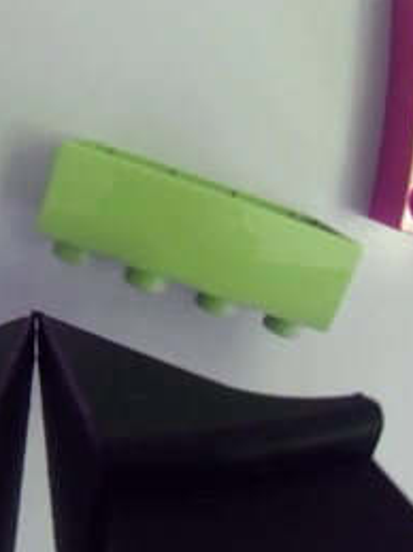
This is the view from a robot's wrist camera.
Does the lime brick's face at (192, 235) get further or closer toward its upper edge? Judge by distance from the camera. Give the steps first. Normal (right, down, forward): x=0.04, y=0.27, z=-0.96
Result: closer
